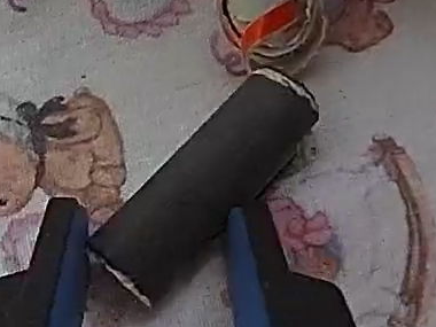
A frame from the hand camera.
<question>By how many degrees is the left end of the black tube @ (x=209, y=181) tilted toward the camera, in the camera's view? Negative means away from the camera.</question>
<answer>18</answer>
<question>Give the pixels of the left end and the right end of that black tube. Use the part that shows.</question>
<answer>(x=111, y=273) and (x=303, y=87)</answer>
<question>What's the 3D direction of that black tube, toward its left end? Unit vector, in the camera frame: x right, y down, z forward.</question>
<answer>[-0.68, 0.66, -0.33]</answer>
